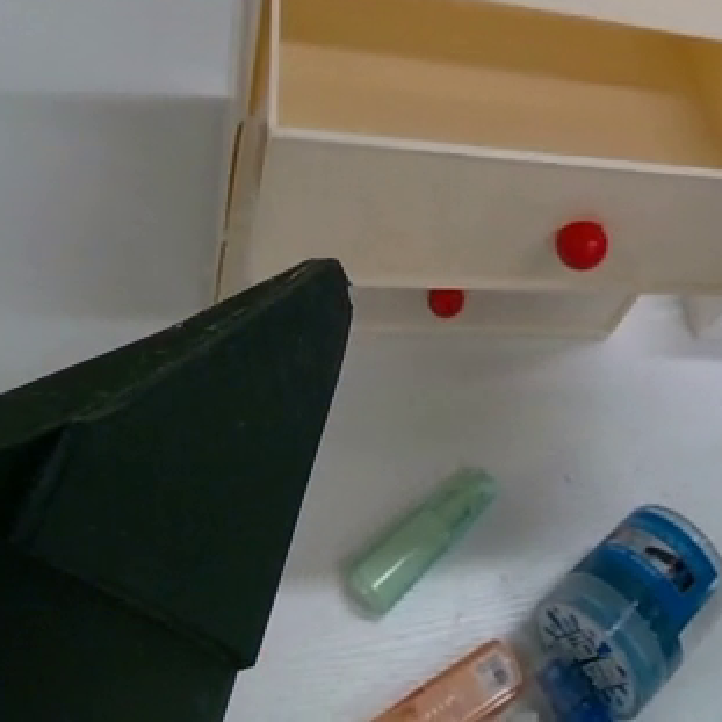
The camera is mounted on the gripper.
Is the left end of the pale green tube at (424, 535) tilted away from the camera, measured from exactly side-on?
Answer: no
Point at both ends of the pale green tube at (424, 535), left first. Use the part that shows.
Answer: (355, 600) and (487, 474)
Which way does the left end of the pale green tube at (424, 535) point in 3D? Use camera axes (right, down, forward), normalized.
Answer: (-0.72, 0.51, -0.47)
